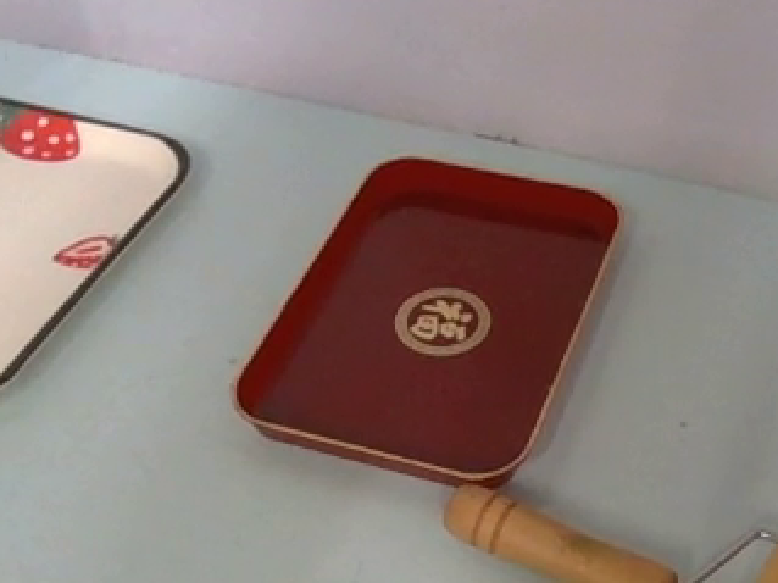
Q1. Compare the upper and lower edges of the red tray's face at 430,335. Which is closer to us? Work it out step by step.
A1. Normal (right, down, forward): (-0.10, -0.74, -0.67)
Result: Lower

